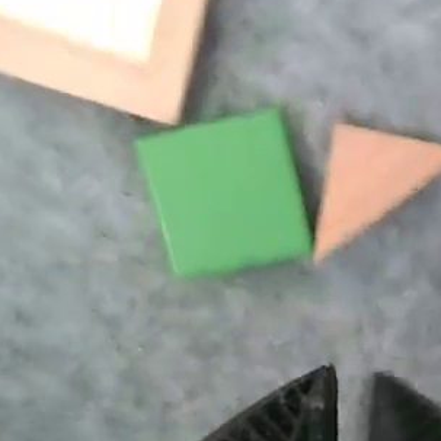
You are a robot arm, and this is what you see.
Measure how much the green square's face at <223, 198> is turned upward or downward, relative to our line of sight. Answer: 4 deg down
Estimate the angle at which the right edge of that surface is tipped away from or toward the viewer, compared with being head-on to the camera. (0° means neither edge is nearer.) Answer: 6 deg toward
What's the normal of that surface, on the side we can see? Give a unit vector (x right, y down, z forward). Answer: [-0.11, 0.11, -0.99]
